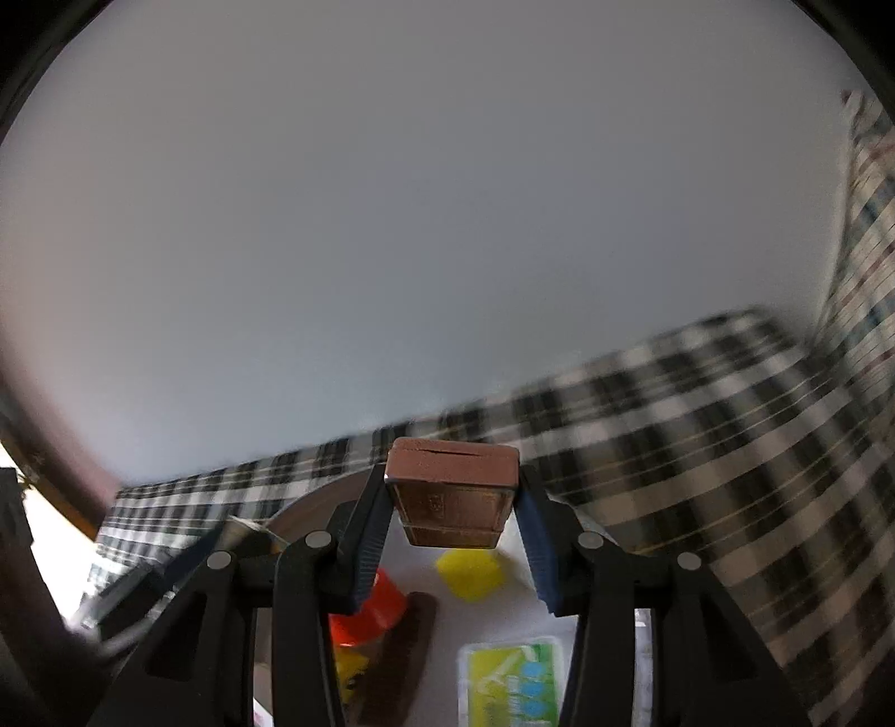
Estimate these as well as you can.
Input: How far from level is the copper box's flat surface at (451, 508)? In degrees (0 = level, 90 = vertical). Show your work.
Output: Normal (right, down, forward): x=-0.07, y=0.63, z=-0.77
Up: x=-0.33, y=-0.76, z=-0.56
Result: 89°
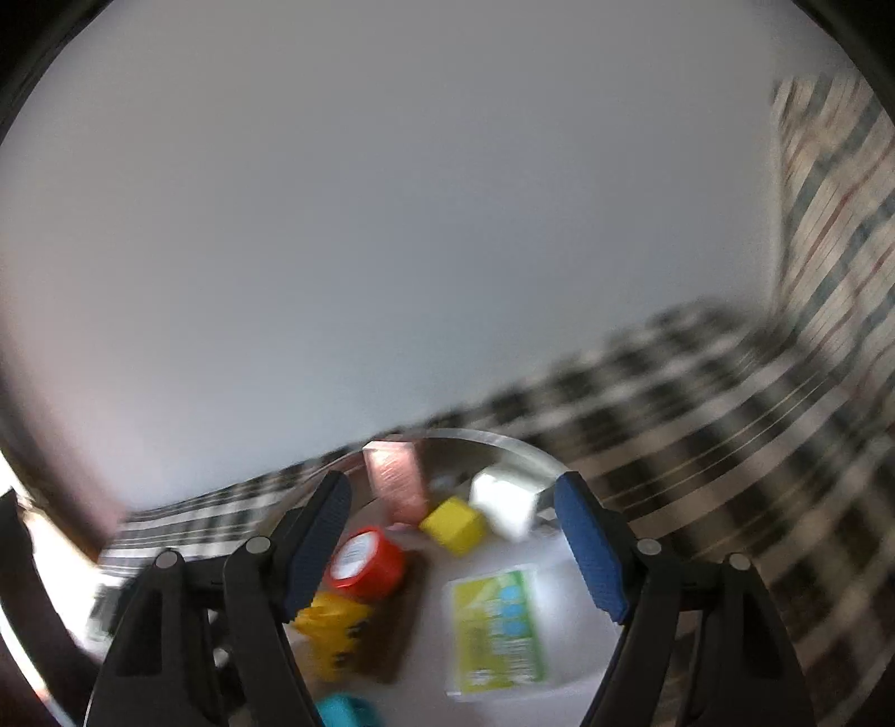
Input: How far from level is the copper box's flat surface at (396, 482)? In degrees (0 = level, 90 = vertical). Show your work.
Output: Normal (right, down, forward): x=-0.35, y=0.08, z=-0.93
Up: x=-0.37, y=-0.80, z=-0.46
Result: 60°
